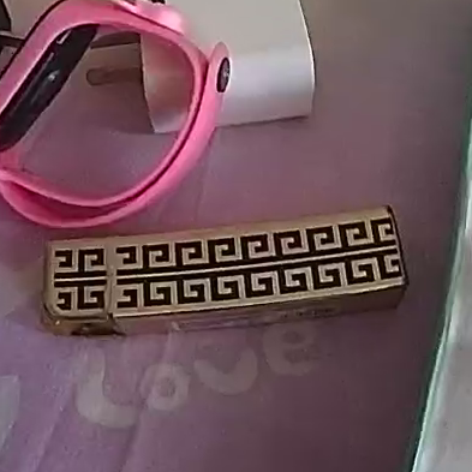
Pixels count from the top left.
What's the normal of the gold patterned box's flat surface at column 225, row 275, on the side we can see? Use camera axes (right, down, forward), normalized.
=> x=-0.04, y=-0.36, z=-0.93
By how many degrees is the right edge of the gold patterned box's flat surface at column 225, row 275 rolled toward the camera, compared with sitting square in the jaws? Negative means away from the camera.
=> 7
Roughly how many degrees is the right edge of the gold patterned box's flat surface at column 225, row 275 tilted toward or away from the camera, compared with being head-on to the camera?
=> Toward by 3°.
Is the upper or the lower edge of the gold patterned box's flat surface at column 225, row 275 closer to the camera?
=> Lower.
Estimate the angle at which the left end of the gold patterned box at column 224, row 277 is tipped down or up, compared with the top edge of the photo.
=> Down by 5°.
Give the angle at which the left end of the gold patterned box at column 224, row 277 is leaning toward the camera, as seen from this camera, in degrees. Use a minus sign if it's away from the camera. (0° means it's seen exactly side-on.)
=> -2
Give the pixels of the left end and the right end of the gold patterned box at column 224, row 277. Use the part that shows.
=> column 42, row 285 and column 405, row 256
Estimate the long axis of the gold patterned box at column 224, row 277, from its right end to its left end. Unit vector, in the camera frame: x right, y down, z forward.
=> x=-1.00, y=0.08, z=0.01
